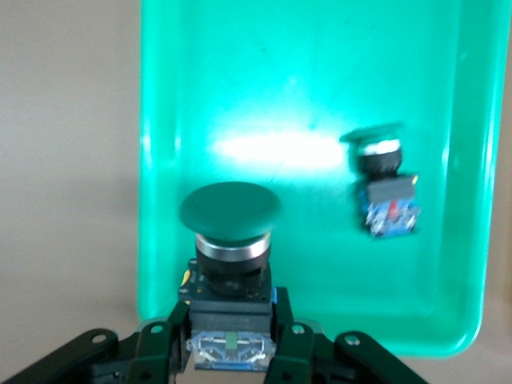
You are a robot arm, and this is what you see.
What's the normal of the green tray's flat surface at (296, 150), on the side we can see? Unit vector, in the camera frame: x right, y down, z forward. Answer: x=-0.05, y=0.07, z=-1.00
